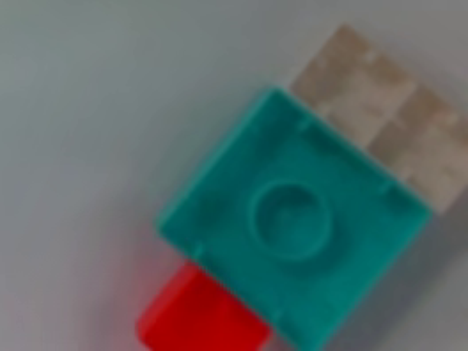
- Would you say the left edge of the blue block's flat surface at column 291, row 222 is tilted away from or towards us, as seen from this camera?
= Towards us.
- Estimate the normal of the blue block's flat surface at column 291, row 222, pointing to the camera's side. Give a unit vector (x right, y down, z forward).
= (0.15, 0.05, -0.99)
